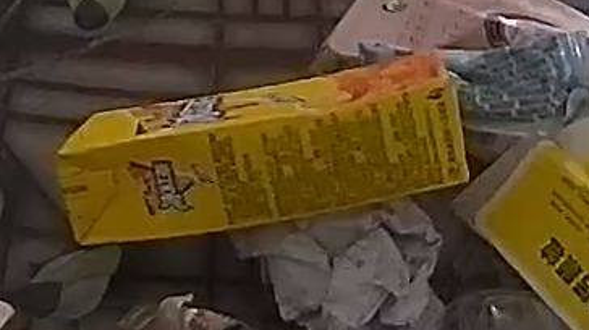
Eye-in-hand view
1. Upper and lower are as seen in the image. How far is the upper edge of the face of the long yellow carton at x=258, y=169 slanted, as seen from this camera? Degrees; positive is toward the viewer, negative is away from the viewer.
21
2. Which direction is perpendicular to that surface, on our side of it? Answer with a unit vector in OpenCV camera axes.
(-0.06, 0.35, -0.94)
